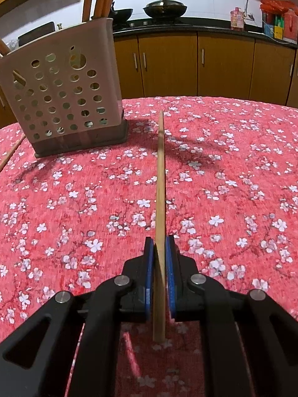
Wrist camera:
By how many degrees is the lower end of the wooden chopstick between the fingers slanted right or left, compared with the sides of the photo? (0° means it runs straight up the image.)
1° left
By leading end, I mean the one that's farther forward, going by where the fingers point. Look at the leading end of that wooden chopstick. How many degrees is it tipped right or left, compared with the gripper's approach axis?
1° right
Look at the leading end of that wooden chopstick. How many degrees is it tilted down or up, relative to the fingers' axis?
35° up
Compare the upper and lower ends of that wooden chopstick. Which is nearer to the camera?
lower
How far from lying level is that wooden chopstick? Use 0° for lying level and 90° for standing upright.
1°
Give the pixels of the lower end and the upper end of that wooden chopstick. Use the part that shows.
(159,342) and (161,110)
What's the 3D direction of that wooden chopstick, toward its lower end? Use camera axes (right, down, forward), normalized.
(-0.05, 0.77, -0.64)
